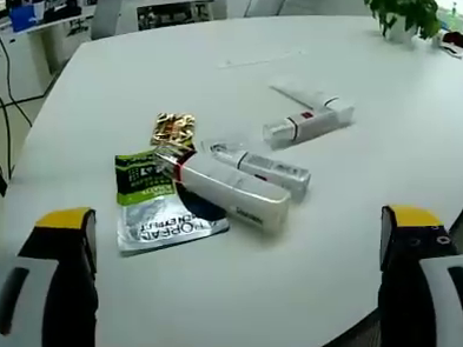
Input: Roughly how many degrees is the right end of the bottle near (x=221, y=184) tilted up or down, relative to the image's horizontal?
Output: 28 degrees down
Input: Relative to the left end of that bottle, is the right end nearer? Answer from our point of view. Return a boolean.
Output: true
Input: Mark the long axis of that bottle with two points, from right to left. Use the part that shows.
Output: (x=287, y=216) and (x=157, y=147)
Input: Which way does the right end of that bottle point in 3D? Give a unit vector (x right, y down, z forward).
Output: (0.82, 0.41, -0.41)
